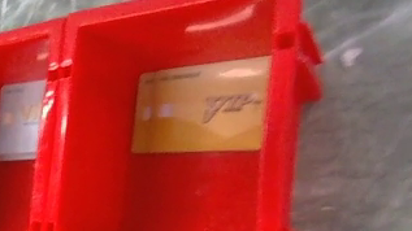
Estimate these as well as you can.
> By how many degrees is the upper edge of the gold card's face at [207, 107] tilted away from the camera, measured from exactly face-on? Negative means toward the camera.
17
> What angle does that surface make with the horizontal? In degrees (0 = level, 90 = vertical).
1°
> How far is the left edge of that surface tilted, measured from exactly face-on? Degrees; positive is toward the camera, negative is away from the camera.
-19
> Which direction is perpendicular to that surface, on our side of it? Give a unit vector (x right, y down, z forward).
x=-0.31, y=-0.26, z=-0.91
